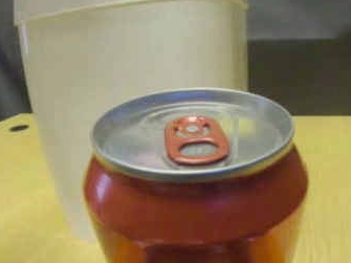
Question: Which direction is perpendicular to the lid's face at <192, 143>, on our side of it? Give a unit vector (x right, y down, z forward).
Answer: [-0.09, -0.85, -0.53]

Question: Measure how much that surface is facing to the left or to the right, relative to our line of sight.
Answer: to the left by 6°

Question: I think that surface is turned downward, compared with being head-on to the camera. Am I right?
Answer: no

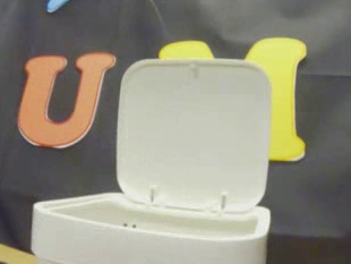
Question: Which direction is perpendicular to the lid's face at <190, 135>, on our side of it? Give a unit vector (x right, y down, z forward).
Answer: [-0.28, 0.06, -0.96]

